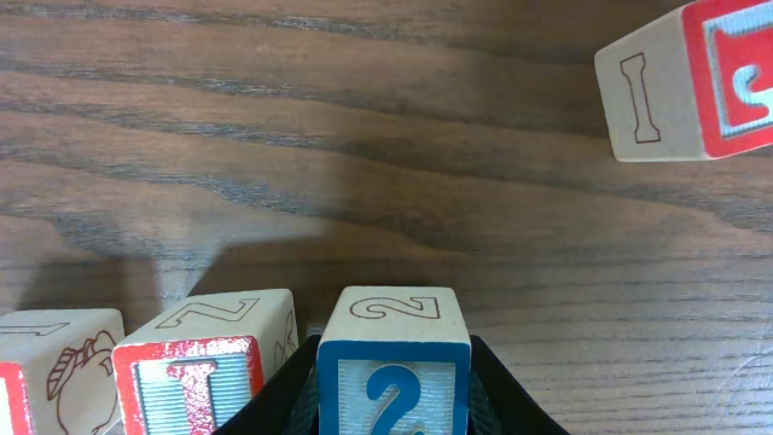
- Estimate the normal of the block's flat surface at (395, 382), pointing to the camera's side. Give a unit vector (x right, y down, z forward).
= x=-0.06, y=0.10, z=-0.99
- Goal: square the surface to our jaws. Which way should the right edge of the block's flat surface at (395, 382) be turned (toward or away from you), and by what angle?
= Turn it 3 deg away from me
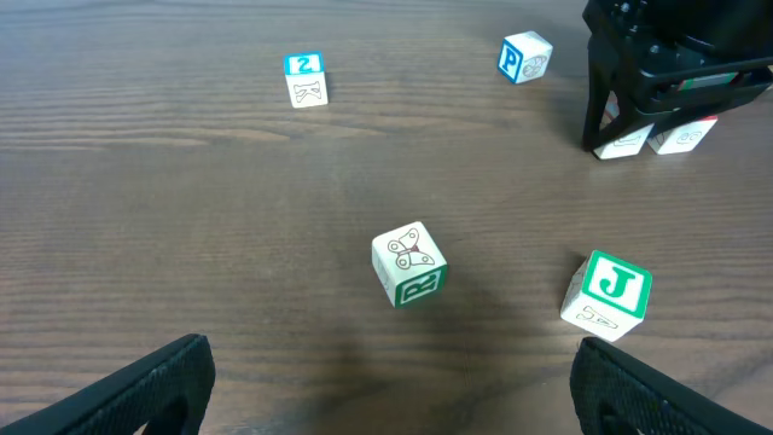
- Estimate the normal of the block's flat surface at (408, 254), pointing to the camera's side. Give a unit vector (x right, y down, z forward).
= x=-0.03, y=-0.57, z=-0.82
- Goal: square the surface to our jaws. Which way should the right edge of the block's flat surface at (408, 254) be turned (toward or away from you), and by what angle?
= Turn it 2 deg away from me
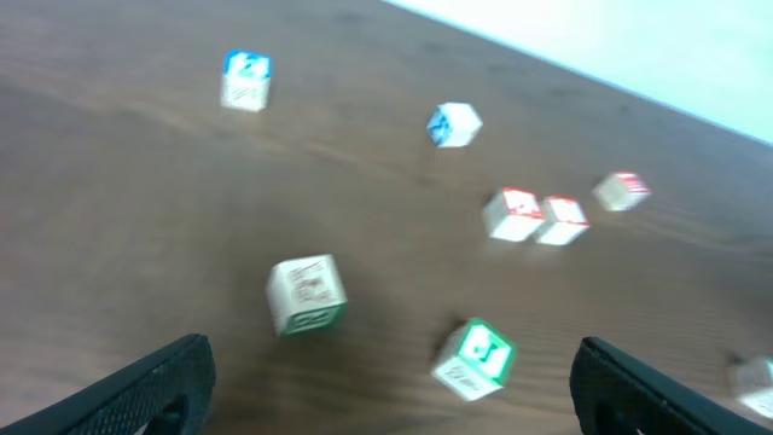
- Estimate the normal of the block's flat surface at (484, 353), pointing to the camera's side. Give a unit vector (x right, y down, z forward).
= x=0.33, y=-0.56, z=-0.76
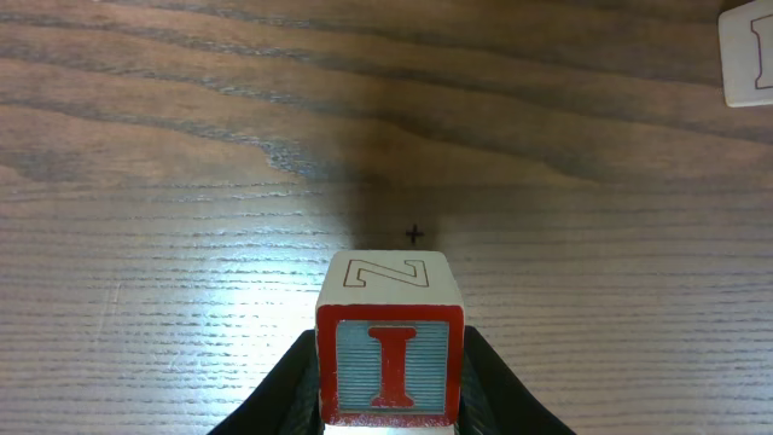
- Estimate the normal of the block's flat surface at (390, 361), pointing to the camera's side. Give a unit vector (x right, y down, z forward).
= x=0.01, y=0.20, z=-0.98
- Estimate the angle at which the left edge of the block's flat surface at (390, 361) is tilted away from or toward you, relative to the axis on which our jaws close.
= 0 deg
